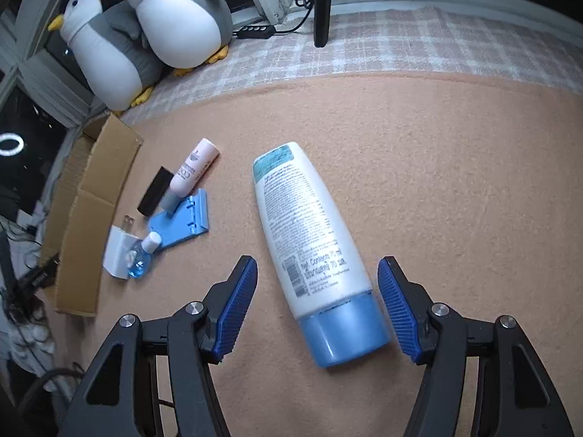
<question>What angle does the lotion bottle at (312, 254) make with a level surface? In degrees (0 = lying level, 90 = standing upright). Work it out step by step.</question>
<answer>Ends: lower (353, 359); upper (274, 148)
Axis, upper to lower (right, down, forward): (0.29, 0.86, -0.42)
Up: (-0.35, -0.30, -0.89)
Result: 0 degrees</answer>
